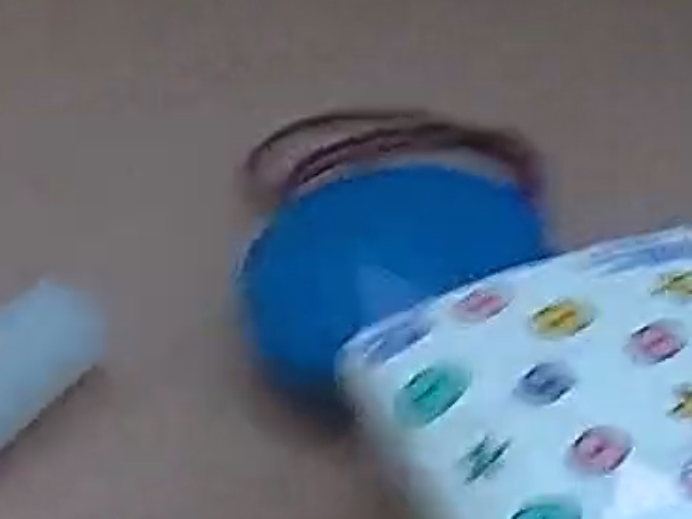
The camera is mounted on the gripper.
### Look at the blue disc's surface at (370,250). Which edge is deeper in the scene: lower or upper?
the upper edge

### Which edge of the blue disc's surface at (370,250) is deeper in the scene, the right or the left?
the left edge

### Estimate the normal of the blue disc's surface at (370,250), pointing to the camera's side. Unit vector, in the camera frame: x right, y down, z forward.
[-0.19, -0.75, -0.64]

